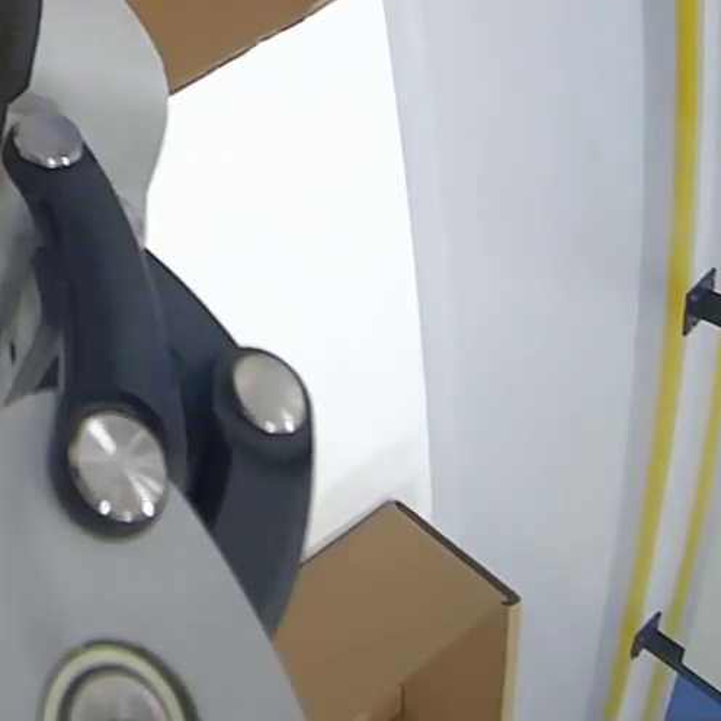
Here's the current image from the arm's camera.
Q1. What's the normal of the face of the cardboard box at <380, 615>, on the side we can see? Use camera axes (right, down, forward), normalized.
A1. x=0.06, y=-0.57, z=-0.82

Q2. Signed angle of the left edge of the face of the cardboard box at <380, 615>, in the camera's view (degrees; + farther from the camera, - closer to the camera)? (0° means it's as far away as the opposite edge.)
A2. -5

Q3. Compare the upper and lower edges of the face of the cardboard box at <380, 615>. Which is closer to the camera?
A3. The lower edge

